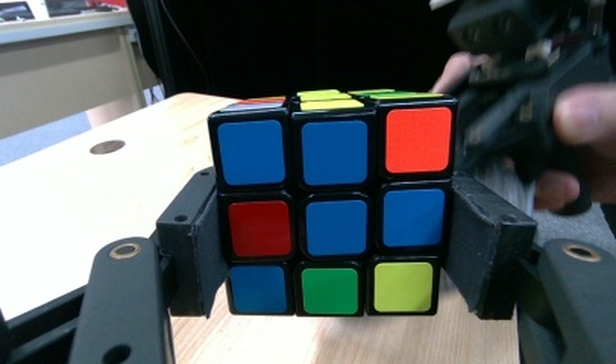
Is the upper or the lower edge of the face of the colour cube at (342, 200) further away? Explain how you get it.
Normal (right, down, forward): [-0.03, 0.30, -0.95]
Result: lower

